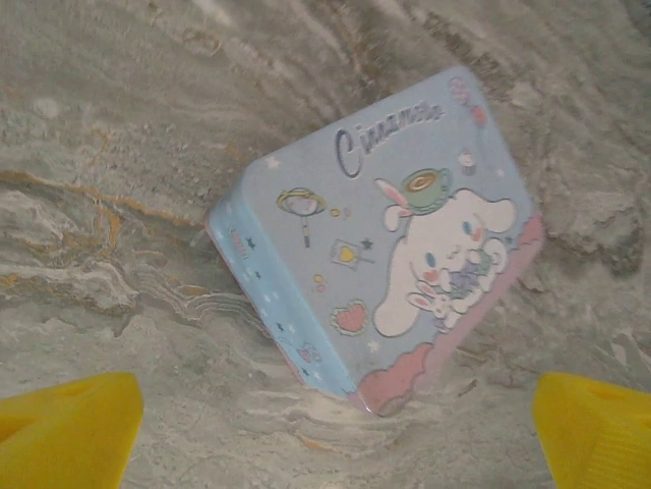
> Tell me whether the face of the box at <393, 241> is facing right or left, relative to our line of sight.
right
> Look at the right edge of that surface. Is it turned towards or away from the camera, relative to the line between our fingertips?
away from the camera
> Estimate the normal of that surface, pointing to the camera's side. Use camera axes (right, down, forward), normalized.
x=0.49, y=-0.13, z=-0.86
